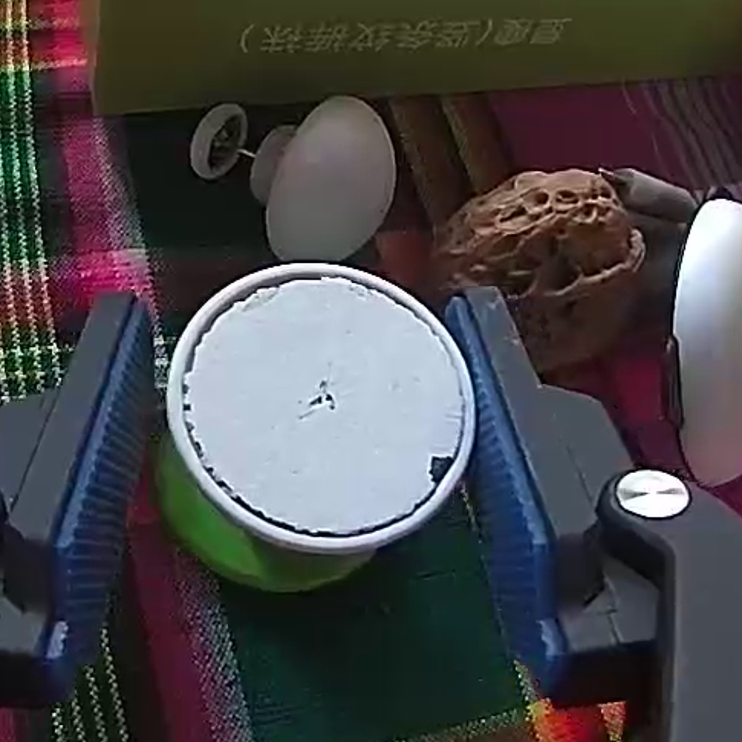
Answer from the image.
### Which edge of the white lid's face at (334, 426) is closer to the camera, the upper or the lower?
lower

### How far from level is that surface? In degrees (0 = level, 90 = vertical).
5°

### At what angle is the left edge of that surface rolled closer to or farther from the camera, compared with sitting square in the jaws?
closer by 7°

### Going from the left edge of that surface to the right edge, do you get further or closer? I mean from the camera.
further

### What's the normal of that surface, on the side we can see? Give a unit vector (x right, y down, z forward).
(0.20, -0.40, -0.89)

